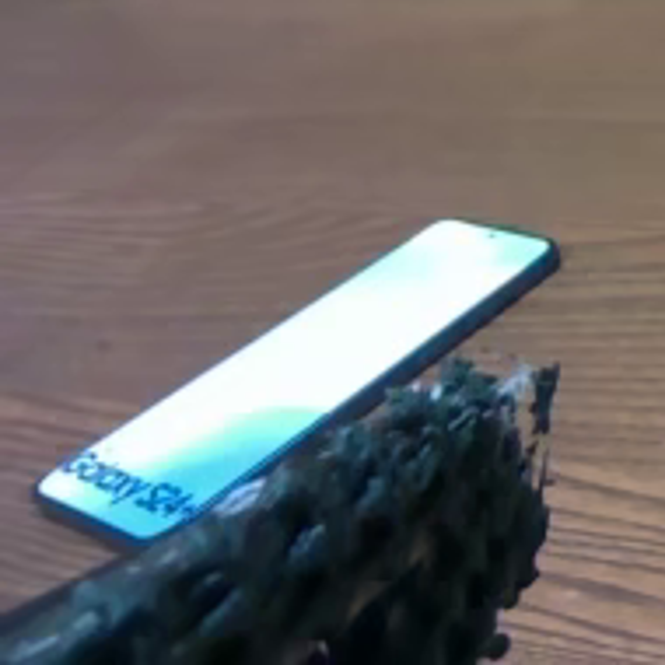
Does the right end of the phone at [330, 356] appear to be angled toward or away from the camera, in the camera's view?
Away
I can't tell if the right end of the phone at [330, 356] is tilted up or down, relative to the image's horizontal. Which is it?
Up
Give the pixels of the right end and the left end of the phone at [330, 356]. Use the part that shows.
[534, 220] and [65, 531]
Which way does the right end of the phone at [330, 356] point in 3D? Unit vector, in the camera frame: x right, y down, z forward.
(0.78, -0.56, 0.29)
